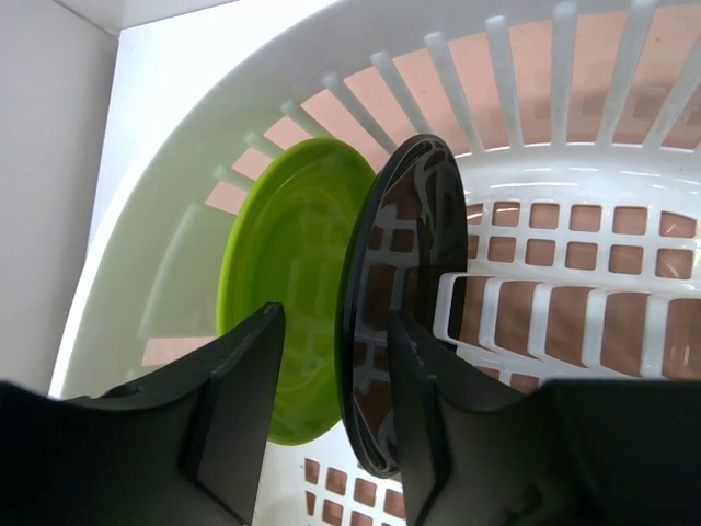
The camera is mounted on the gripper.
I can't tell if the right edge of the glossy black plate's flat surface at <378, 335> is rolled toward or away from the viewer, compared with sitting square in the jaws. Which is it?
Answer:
Away
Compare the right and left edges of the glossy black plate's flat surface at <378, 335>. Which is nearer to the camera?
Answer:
Left
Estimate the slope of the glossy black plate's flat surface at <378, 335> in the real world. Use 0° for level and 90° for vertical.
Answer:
90 degrees
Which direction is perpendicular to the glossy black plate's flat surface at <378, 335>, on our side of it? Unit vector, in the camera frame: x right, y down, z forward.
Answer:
[0.90, 0.03, -0.43]
